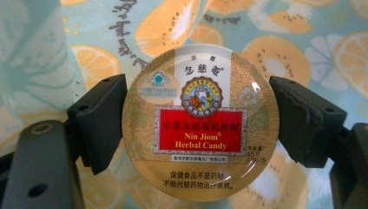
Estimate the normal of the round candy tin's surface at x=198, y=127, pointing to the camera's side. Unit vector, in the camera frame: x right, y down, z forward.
(0.00, 0.00, -1.00)
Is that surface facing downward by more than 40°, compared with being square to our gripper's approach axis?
no
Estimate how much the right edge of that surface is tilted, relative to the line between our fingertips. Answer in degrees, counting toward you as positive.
0
